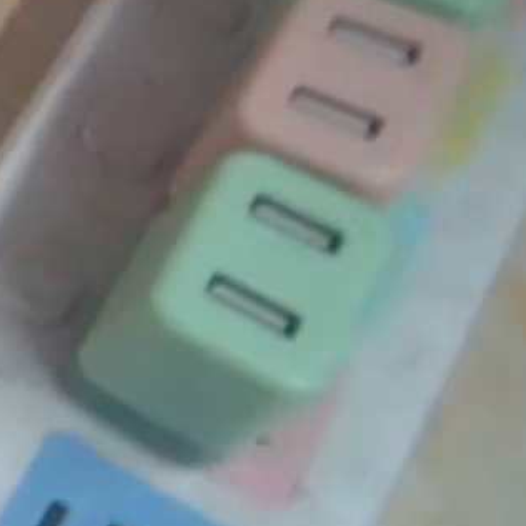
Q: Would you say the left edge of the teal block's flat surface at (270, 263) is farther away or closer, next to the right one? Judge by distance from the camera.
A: closer
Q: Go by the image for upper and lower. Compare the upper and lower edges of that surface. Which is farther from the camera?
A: the upper edge
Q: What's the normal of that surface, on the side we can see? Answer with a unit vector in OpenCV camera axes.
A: x=0.39, y=-0.40, z=-0.83
